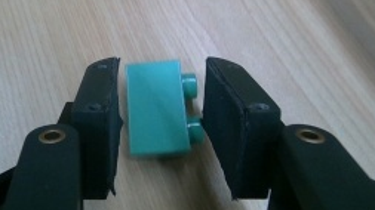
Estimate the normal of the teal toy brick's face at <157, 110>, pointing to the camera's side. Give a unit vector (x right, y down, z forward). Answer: x=0.04, y=-0.17, z=-0.99
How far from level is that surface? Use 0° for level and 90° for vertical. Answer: 6 degrees.
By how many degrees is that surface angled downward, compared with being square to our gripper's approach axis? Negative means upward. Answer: -35
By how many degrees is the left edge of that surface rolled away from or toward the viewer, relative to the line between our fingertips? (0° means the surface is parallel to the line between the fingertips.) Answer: 7 degrees away.
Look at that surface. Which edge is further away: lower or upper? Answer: Upper.
